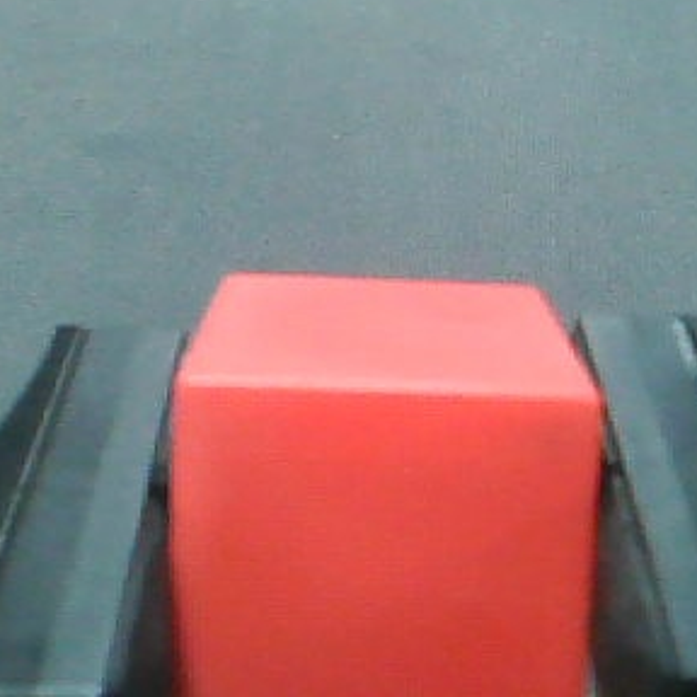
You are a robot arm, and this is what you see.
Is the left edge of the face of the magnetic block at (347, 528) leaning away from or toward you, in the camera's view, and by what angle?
1° toward
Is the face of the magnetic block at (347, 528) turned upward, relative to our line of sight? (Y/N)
N
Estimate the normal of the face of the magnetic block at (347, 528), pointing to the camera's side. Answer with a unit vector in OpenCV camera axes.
(0.02, 0.38, -0.92)
